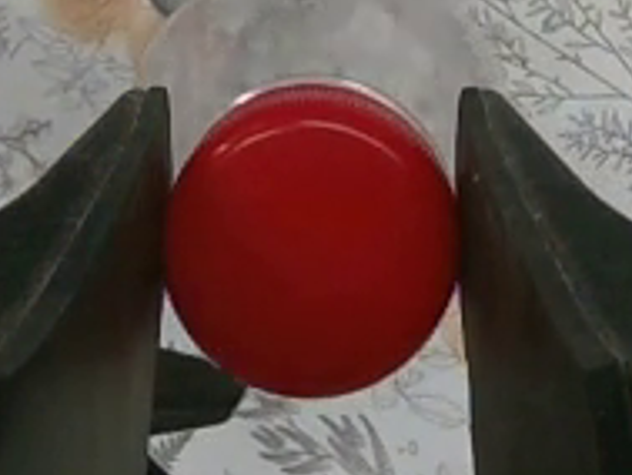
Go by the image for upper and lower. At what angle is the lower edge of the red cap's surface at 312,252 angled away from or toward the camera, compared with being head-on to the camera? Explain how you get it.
Normal (right, down, forward): (0.02, 0.21, -0.98)
Result: Away by 13 deg

